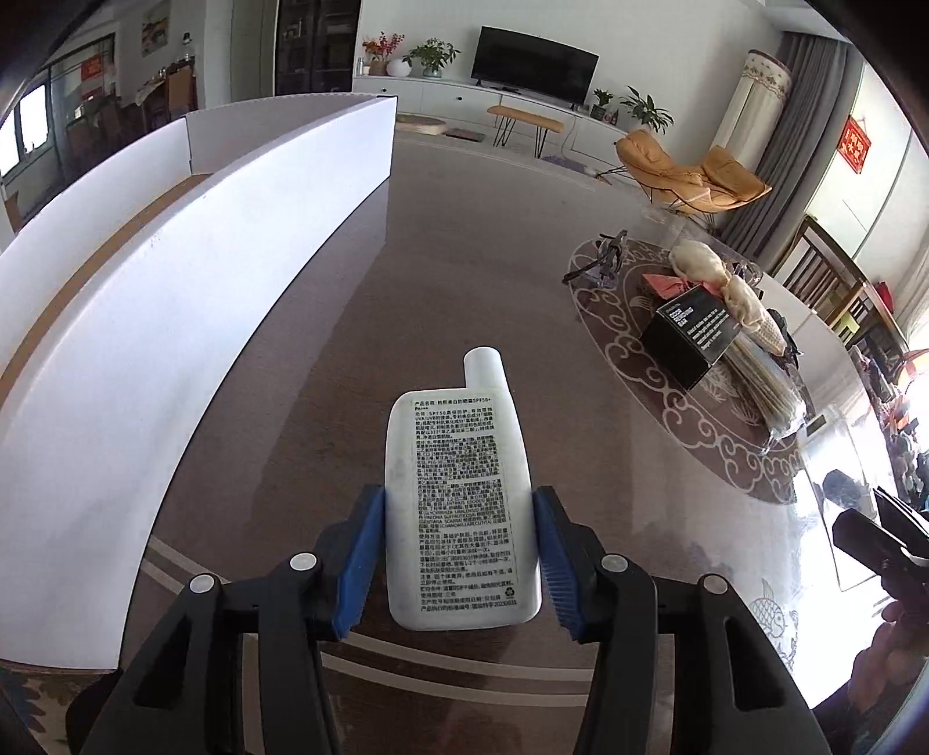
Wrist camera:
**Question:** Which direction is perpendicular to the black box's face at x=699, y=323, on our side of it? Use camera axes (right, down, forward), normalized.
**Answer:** (0.16, -0.59, -0.79)

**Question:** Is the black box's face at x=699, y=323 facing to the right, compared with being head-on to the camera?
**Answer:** Yes

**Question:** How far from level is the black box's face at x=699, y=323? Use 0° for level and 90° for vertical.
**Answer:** 1 degree

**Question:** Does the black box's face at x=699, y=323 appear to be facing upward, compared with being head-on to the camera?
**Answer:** Yes

